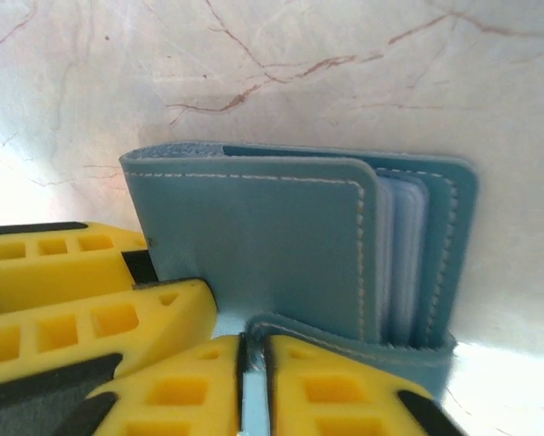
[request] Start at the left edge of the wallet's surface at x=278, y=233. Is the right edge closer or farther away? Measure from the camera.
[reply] Closer
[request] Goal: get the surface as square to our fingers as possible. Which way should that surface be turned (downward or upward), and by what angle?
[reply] Turn it upward by 5 degrees
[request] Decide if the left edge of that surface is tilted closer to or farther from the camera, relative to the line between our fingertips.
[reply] Farther from the camera
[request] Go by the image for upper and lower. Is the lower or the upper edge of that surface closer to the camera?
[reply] The upper edge
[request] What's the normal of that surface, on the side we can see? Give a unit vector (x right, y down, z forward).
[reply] (-0.44, 0.45, -0.77)
